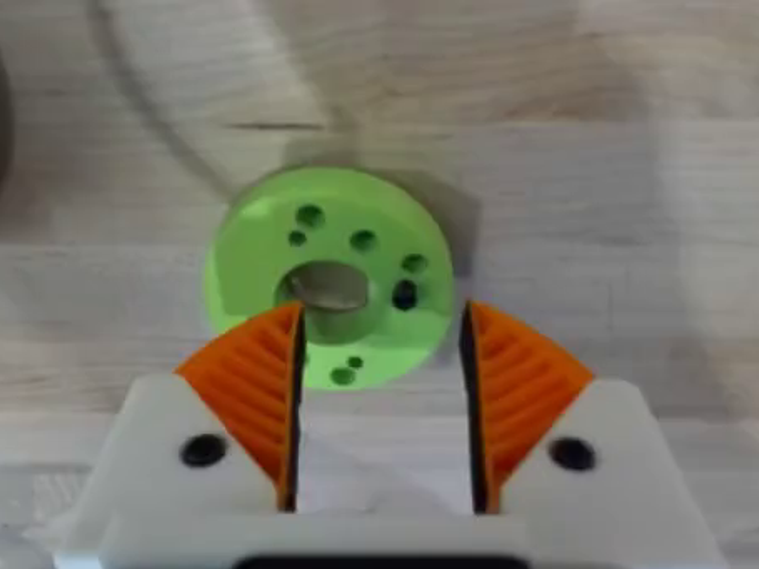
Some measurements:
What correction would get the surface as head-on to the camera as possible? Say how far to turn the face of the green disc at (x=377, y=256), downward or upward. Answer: turn it up by 33 degrees
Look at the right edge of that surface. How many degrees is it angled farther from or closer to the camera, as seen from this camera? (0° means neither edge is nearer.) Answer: closer by 2 degrees
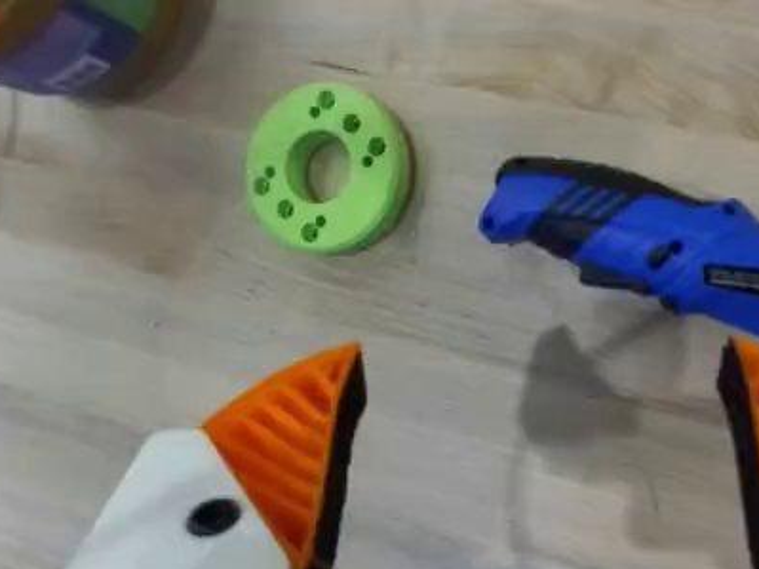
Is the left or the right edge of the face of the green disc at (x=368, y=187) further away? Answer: left
